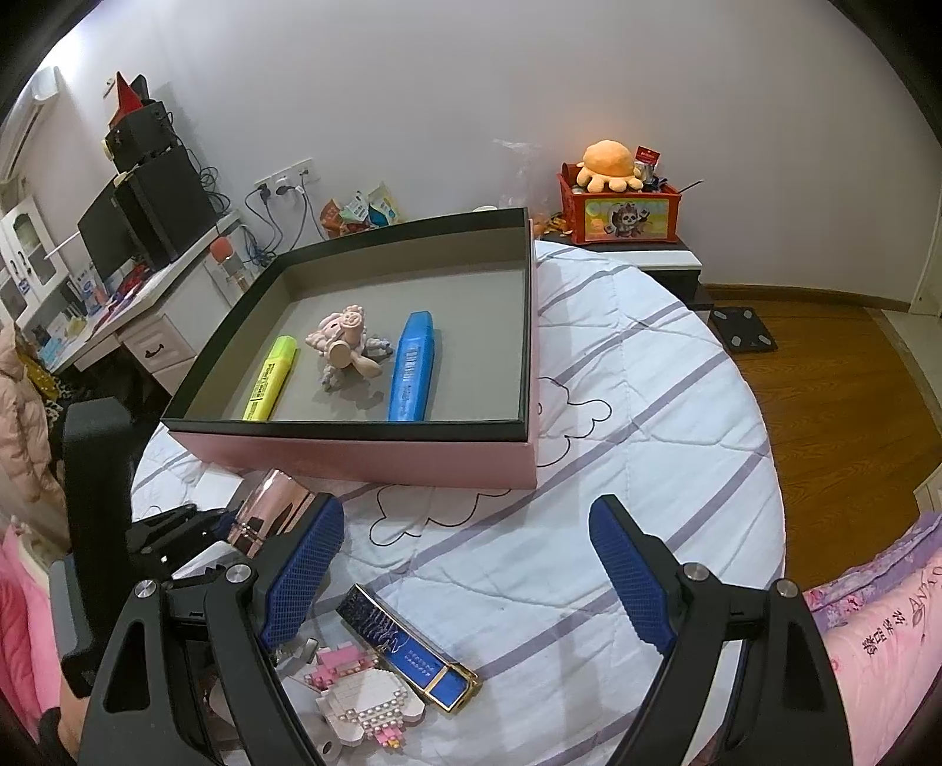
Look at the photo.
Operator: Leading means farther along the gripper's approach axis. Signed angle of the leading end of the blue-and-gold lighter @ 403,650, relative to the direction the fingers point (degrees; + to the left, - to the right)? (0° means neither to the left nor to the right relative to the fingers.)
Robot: 51
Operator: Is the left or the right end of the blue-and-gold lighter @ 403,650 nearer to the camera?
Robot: right
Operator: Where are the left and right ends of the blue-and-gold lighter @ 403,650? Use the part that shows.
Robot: 344,594 and 467,701
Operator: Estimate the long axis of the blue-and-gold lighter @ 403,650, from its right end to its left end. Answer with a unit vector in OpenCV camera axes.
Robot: x=-0.77, y=-0.32, z=0.55
